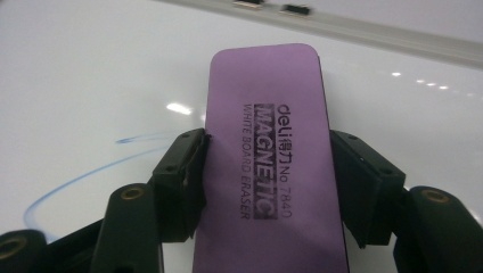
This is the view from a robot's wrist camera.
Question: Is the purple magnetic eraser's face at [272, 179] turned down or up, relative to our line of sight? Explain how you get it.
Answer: Normal (right, down, forward): [-0.12, -0.36, -0.93]
Result: Up.

